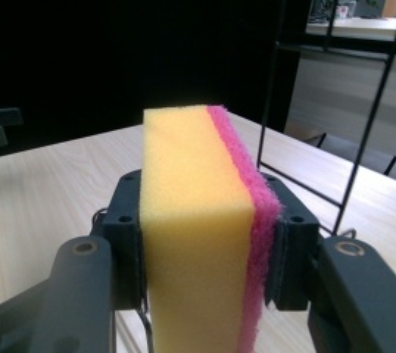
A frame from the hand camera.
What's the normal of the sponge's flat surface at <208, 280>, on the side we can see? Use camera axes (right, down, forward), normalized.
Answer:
[0.13, 0.48, -0.87]
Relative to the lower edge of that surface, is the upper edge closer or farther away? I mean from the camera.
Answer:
closer
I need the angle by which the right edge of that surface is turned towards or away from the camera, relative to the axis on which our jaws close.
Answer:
2 deg away from the camera
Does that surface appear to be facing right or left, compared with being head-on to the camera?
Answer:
right
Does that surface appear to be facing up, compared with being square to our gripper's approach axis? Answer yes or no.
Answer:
no
